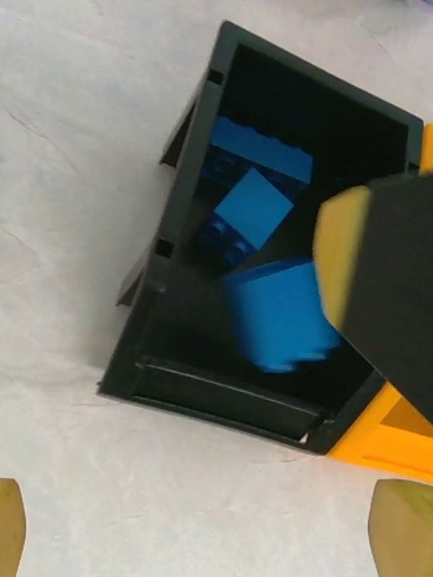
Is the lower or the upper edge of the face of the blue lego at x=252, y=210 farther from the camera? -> Upper
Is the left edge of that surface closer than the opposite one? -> Yep
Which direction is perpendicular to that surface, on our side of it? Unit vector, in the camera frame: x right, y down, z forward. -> [0.38, -0.26, -0.89]
